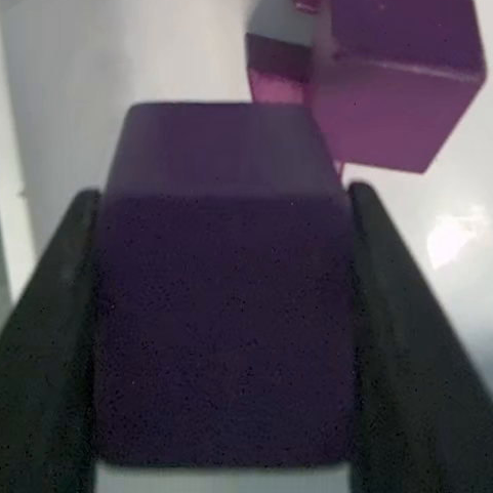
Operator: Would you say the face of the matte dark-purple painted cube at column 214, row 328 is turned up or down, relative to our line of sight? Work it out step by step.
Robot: Normal (right, down, forward): [0.09, 0.31, -0.95]
Result: down
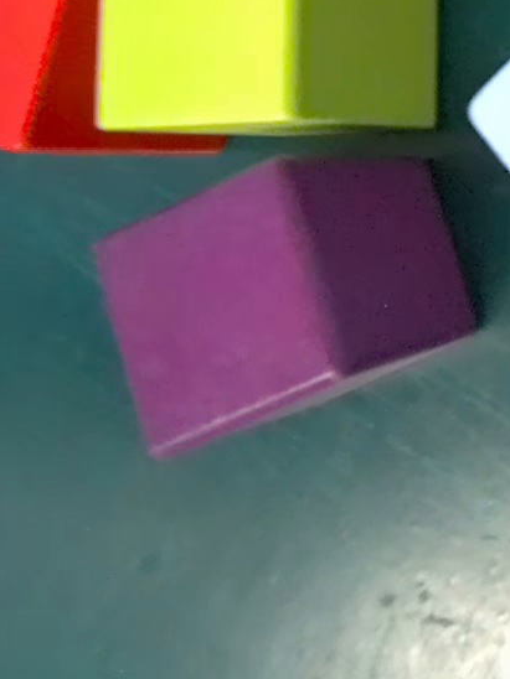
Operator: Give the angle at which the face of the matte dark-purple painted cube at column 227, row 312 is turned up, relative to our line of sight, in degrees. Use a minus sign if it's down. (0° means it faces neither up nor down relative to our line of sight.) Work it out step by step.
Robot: Normal (right, down, forward): [-0.70, 0.11, -0.71]
Result: -7
